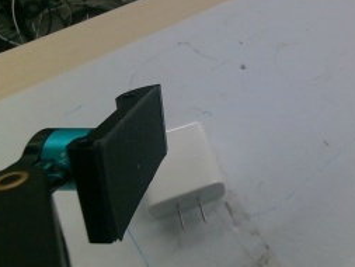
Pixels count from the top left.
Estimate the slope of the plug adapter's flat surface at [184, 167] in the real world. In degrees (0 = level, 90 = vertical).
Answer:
1 degree.
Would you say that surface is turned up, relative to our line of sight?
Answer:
Yes.
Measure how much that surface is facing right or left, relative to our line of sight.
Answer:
Left by 10 degrees.
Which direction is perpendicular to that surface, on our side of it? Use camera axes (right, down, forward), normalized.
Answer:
(-0.17, -0.52, -0.83)
